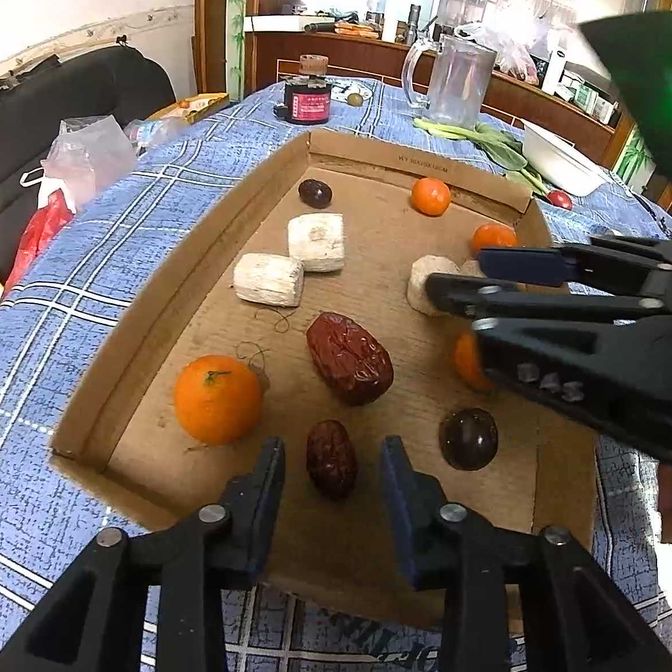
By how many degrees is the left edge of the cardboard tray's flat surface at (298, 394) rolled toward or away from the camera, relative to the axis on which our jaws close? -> toward the camera by 5°
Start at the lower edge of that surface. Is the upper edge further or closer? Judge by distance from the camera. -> further
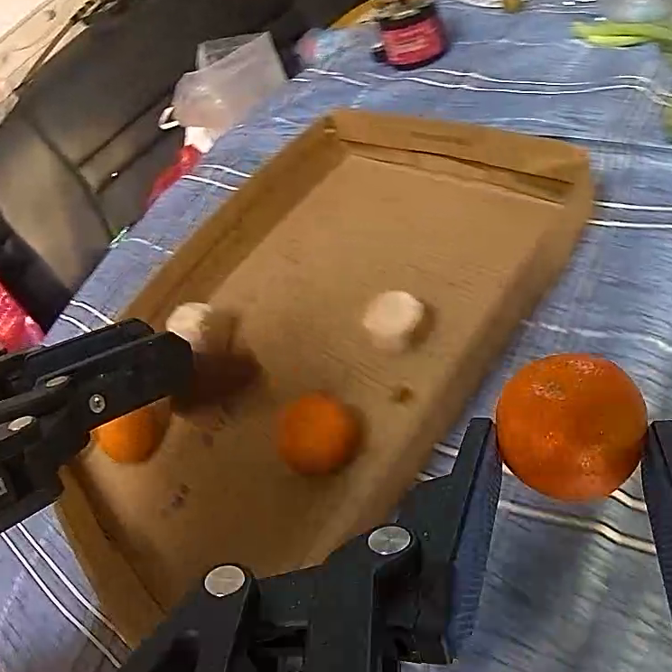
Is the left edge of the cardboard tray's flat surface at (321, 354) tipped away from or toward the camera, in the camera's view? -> away from the camera
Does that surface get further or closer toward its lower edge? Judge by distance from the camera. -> closer
